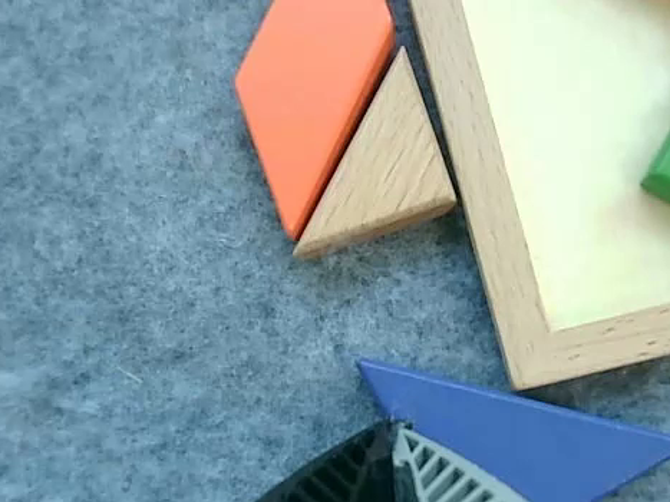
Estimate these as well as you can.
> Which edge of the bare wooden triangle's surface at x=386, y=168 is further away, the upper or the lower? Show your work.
Normal (right, down, forward): x=-0.20, y=-0.27, z=-0.94
Result: upper
